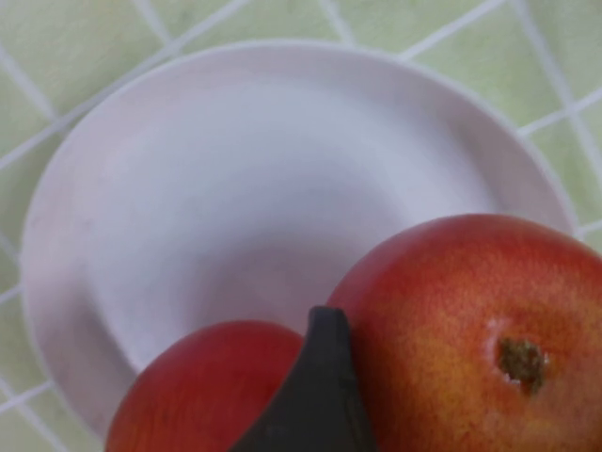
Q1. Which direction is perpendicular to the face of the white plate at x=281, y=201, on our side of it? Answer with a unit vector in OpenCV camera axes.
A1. x=-0.06, y=0.37, z=-0.93

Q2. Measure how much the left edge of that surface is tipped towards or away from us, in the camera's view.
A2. 6° away

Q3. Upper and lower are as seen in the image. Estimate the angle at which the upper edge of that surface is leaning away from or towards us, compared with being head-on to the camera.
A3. 20° towards

